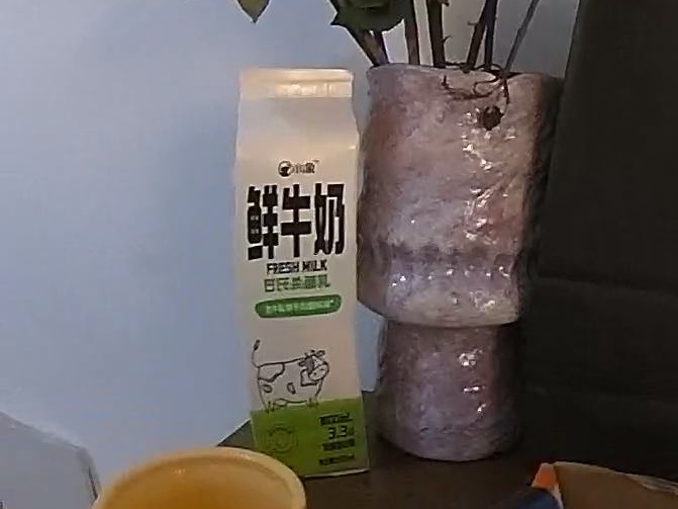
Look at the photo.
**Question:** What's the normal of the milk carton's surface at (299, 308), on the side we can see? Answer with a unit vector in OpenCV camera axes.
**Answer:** [0.14, 0.20, -0.97]

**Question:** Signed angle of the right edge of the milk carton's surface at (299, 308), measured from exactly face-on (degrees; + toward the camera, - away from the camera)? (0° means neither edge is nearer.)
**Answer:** -5

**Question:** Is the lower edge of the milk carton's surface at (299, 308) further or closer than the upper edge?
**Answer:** further

